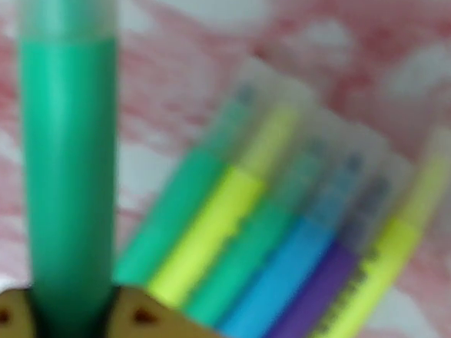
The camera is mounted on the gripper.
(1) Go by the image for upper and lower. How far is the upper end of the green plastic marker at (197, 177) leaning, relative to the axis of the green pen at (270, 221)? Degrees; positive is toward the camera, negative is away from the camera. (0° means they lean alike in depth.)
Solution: -1
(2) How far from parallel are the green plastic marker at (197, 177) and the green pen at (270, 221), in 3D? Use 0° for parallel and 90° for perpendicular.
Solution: 2 deg
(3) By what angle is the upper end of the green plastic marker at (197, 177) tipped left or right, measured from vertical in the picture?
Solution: right by 33 deg
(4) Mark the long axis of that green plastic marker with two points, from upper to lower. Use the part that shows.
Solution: (266, 64) and (122, 284)
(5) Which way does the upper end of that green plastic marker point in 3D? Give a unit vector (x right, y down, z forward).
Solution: x=0.54, y=-0.84, z=0.01
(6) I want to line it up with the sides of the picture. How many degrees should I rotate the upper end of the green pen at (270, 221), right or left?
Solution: turn it left by 35 deg
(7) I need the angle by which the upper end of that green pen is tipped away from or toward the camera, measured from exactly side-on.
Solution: toward the camera by 3 deg
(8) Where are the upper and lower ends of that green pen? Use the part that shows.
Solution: (336, 115) and (195, 320)
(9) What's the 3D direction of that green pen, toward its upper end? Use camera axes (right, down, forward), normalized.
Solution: x=0.55, y=-0.83, z=-0.01
